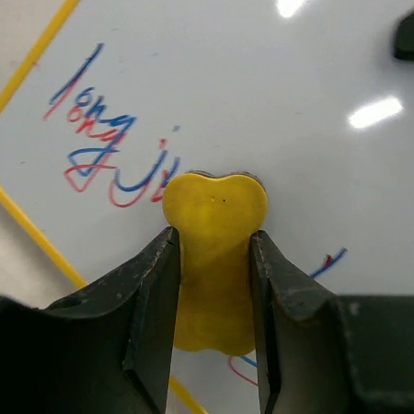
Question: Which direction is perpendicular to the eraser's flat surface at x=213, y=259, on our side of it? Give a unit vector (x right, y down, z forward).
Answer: x=-0.13, y=0.09, z=-0.99

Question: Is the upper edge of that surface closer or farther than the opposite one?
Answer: Closer.

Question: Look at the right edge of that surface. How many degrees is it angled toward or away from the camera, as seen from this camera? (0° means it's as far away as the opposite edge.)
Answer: Toward by 7°.

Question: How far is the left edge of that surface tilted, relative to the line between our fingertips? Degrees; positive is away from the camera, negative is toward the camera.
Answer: 4

